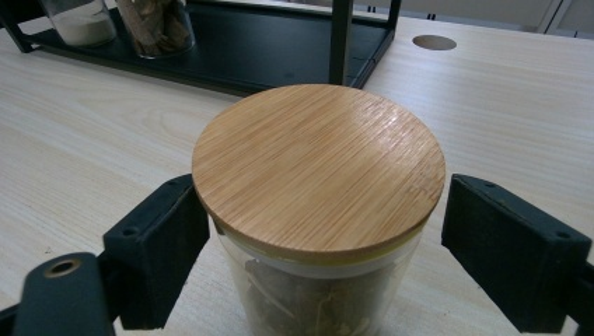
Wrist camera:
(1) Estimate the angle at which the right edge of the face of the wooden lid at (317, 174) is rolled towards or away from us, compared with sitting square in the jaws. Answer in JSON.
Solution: {"direction": "towards", "degrees": 1}
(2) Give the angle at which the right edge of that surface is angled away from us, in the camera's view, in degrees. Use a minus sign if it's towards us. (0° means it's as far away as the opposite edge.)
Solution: 3
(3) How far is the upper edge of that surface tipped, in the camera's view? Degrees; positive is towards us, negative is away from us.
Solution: -45
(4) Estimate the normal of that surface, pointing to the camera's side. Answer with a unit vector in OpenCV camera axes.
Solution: x=0.00, y=-0.72, z=-0.69
